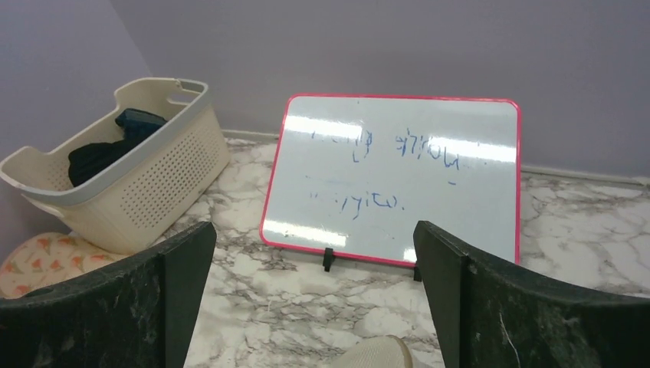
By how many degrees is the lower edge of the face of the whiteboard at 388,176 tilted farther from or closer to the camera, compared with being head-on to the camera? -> Closer by 18°.
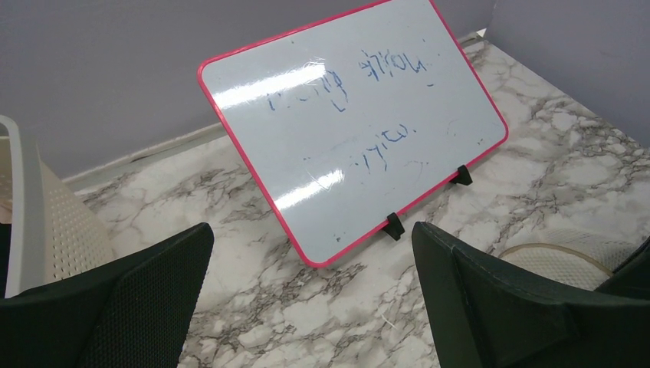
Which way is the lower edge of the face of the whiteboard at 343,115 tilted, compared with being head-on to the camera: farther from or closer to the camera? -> Closer.
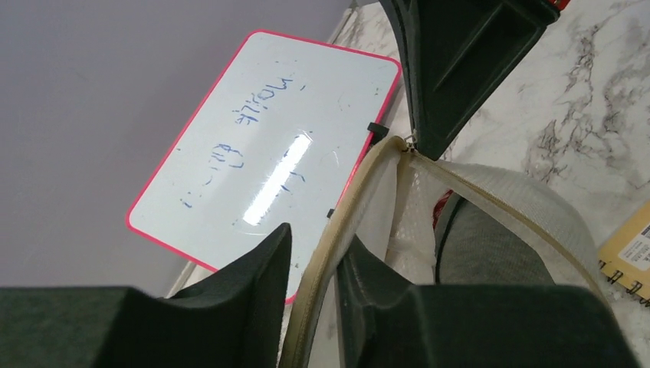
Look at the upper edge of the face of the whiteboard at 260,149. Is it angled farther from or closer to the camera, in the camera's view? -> Farther.
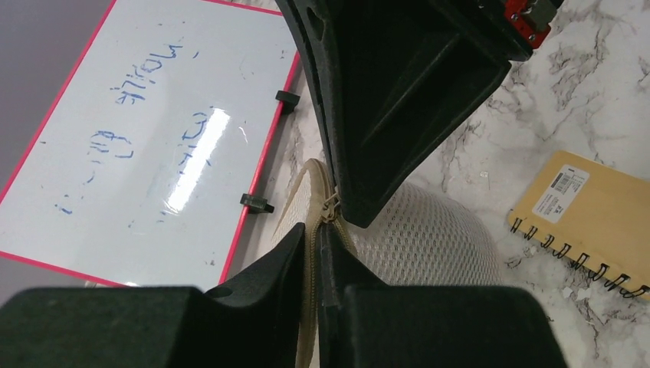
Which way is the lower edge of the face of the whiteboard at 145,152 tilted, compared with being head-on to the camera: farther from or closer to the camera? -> Closer.
